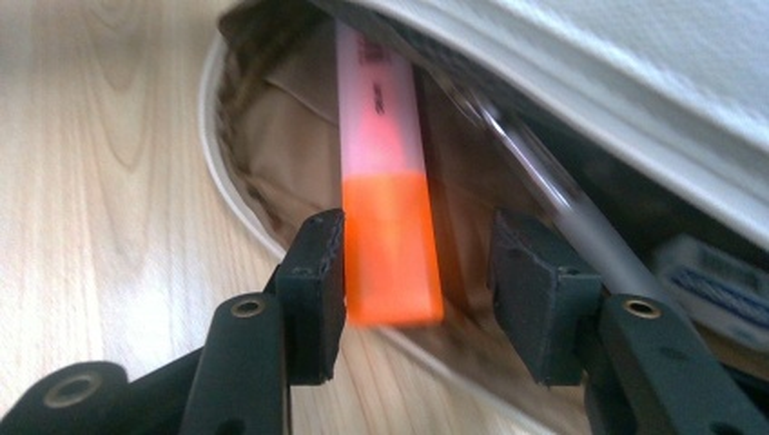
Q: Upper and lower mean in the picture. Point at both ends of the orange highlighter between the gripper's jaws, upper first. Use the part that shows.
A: (365, 21) and (400, 325)
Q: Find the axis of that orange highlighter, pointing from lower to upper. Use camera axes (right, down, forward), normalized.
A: (-0.10, -0.93, 0.36)
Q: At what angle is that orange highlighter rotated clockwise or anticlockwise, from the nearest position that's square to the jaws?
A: 8° anticlockwise.
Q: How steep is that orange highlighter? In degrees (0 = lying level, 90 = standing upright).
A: 3°.
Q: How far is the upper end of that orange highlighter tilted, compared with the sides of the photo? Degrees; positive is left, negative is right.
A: 7
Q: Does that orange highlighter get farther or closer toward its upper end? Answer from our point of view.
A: Farther.
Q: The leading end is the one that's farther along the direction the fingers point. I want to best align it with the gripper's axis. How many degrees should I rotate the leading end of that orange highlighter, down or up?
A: Turn it 52° down.
